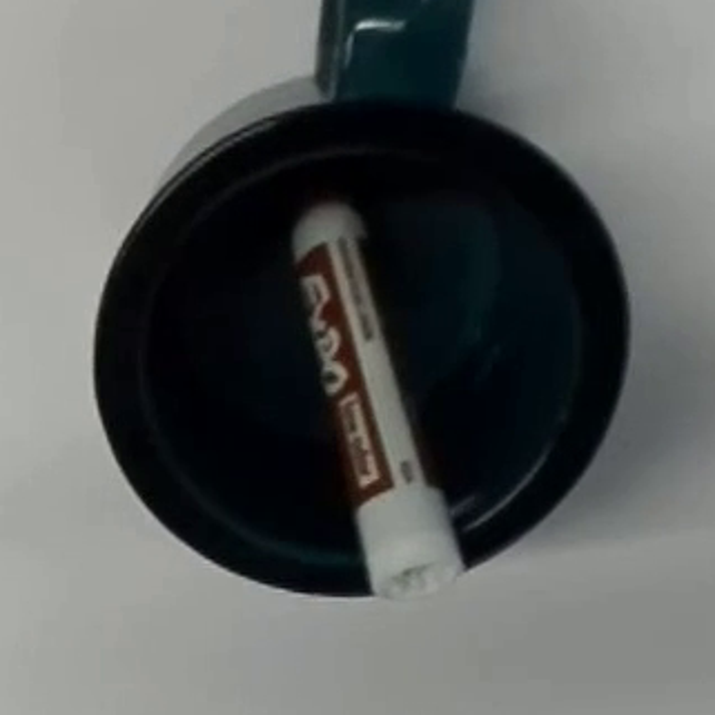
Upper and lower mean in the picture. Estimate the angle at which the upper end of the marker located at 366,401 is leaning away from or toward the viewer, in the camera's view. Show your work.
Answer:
Ends: upper 315,207; lower 416,591
Axis, lower to upper (right, down, forward): (-0.23, -0.84, 0.50)
Result: Away by 29°
